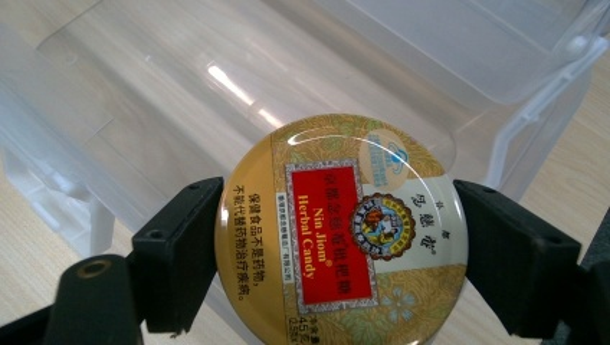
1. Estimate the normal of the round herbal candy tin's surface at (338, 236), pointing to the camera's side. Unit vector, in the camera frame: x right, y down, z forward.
(0.01, -0.20, -0.98)
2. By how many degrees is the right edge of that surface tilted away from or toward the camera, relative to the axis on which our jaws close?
0 degrees
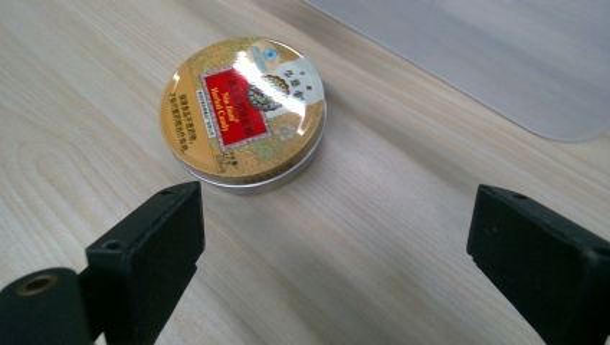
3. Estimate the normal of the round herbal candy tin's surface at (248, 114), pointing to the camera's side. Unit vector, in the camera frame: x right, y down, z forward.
(-0.03, -0.36, -0.93)
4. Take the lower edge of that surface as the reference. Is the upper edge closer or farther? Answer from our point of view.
farther
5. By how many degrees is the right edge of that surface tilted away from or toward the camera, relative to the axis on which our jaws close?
toward the camera by 2 degrees
